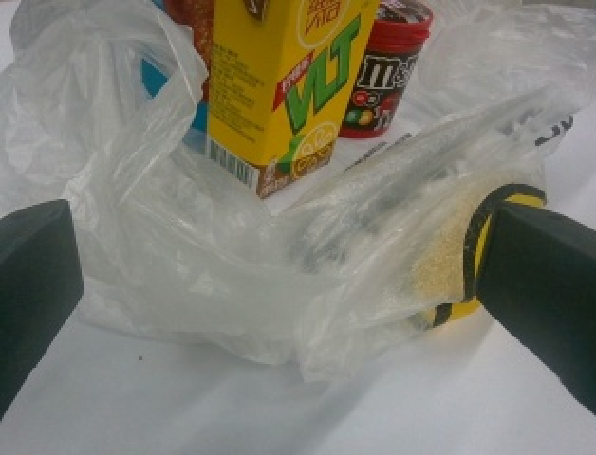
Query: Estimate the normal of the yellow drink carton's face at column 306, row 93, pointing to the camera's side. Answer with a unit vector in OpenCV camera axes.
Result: [0.73, 0.57, -0.39]
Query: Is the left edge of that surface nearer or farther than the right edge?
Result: Nearer.
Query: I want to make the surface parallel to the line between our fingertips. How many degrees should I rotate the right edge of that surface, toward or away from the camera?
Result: Turn it toward the camera by 43 degrees.
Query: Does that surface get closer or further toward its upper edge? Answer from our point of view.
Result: Closer.
